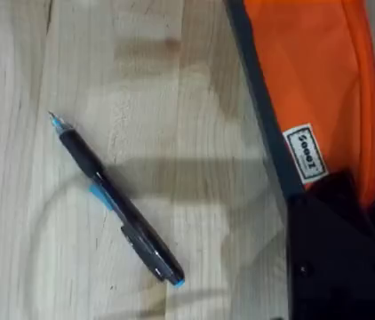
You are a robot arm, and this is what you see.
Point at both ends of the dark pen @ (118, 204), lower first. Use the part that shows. (179, 287) and (50, 112)
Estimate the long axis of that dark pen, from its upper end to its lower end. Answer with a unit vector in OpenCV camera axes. x=0.57, y=0.81, z=-0.16
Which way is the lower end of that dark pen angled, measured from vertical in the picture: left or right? Right
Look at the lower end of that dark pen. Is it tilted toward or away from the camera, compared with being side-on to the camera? Toward
